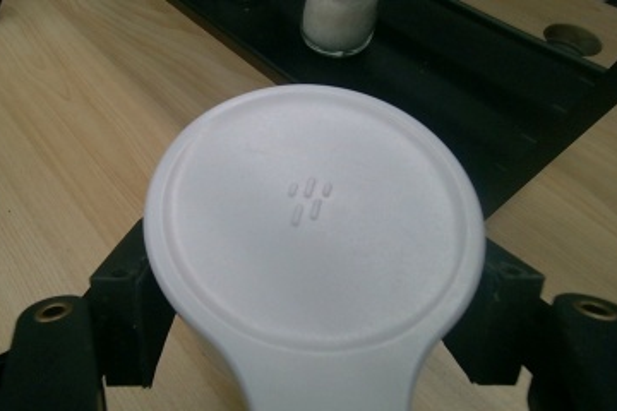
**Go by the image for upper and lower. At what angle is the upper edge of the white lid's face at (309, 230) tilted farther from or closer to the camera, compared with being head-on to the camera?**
farther by 22 deg

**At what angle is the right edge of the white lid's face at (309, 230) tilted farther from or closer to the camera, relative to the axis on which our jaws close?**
closer by 1 deg

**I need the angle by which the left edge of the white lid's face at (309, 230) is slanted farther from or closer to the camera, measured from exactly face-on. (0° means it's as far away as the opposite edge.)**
closer by 7 deg

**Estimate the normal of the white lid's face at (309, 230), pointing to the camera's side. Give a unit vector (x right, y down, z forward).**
[0.11, -0.43, -0.90]

